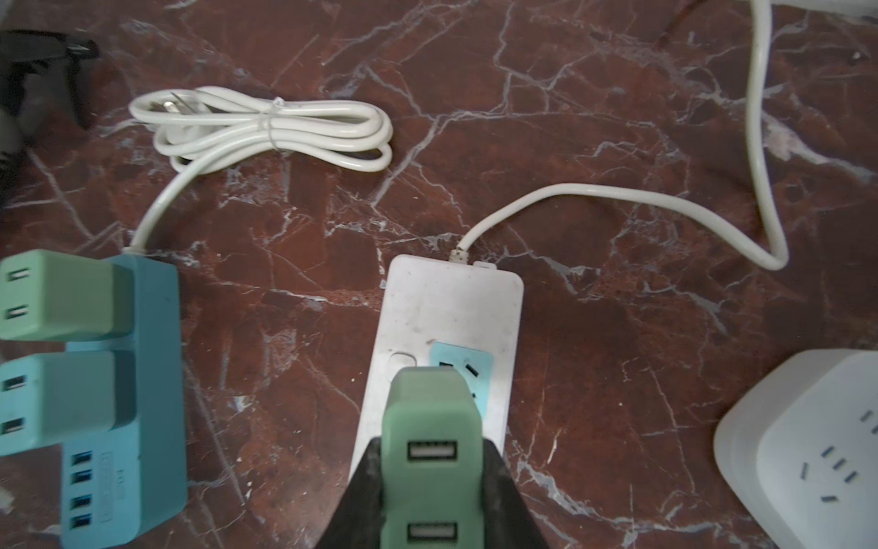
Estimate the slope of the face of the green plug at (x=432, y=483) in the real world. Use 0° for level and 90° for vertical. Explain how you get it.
Normal (right, down, forward): (0.04, -0.11, -0.99)
Up: (-0.06, -0.20, -0.98)
Result: 8°
